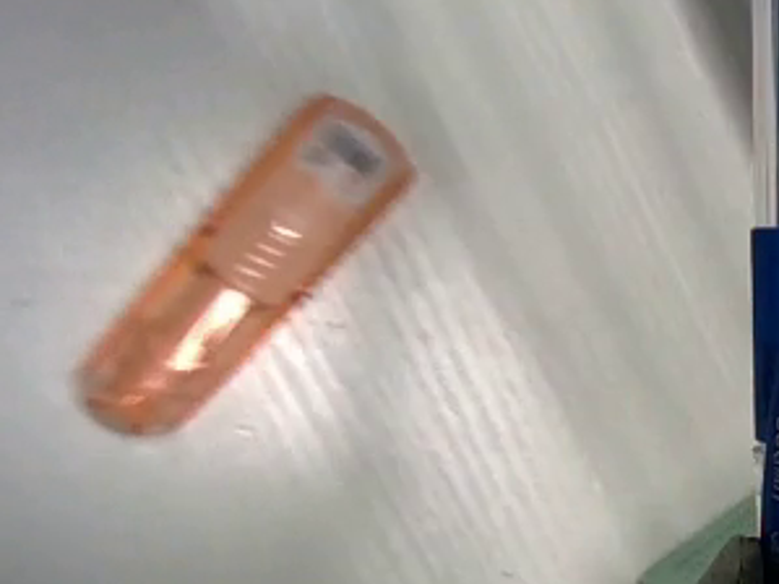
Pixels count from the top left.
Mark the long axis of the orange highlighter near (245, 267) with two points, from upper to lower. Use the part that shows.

(374, 118) and (108, 427)

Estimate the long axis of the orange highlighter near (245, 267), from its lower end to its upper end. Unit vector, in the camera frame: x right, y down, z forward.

(0.61, -0.79, 0.11)

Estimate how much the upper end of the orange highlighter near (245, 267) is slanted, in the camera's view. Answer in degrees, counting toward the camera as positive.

-3

